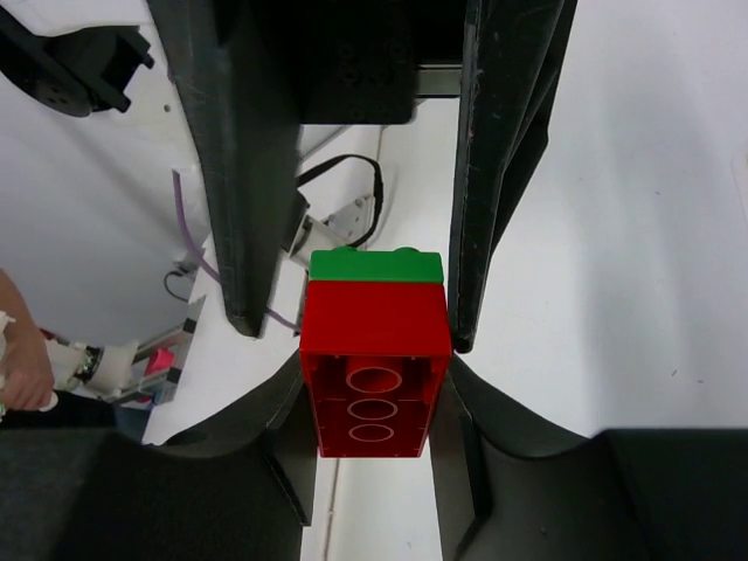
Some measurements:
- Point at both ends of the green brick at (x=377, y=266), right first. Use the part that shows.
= (x=443, y=267) and (x=310, y=265)
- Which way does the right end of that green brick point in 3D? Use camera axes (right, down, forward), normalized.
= [1.00, 0.02, 0.02]
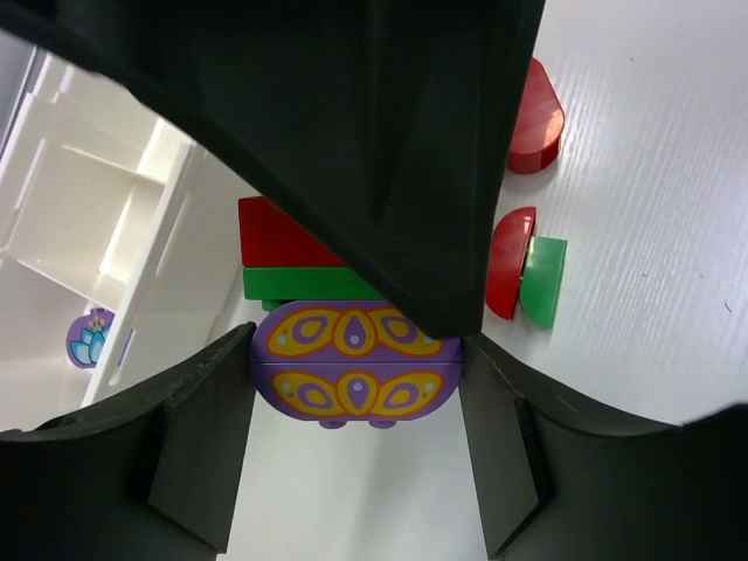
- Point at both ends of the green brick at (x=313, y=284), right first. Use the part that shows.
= (x=382, y=287) and (x=243, y=282)
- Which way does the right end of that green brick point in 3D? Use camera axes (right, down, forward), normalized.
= [0.97, 0.03, -0.24]
